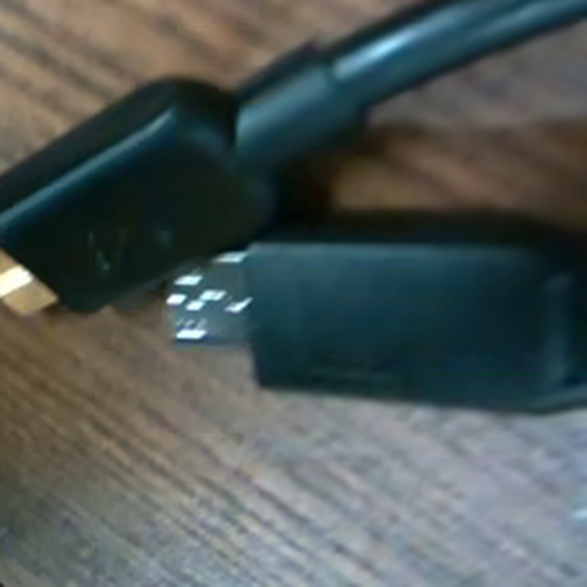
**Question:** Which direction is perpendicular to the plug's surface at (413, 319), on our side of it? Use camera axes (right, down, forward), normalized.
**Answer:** [0.12, 0.40, -0.91]

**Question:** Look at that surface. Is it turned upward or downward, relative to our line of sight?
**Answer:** Down

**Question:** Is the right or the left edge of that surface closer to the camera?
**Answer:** Left

